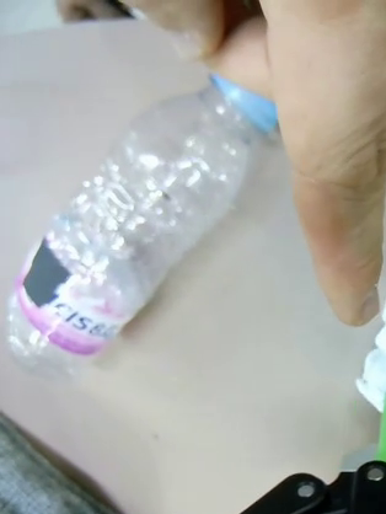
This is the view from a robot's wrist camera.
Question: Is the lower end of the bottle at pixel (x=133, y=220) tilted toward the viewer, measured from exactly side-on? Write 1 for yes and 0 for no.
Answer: 0

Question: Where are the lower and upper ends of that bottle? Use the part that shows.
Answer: (x=26, y=366) and (x=261, y=92)

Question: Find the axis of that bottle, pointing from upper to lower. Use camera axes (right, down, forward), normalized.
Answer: (-0.67, 0.70, 0.22)

